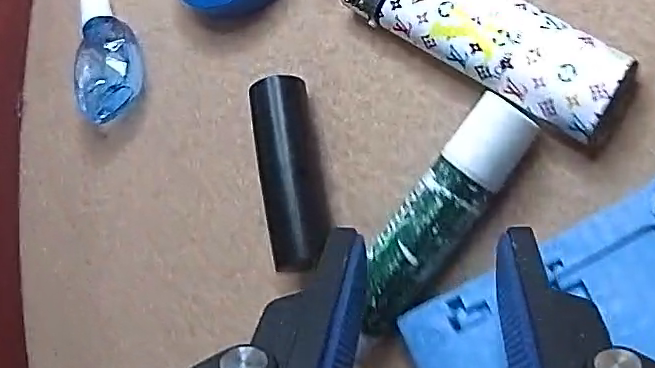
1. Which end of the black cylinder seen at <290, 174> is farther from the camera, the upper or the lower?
Upper
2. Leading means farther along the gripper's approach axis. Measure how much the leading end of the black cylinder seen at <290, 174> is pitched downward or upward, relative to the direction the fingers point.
55° up
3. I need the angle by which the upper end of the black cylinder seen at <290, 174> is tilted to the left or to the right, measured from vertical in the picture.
10° left
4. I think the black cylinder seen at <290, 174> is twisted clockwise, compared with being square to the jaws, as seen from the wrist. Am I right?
No
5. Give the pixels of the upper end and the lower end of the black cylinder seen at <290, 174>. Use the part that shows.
<275, 74> and <308, 273>
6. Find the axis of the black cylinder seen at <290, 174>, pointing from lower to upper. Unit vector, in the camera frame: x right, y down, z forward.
[-0.18, -0.96, 0.22]
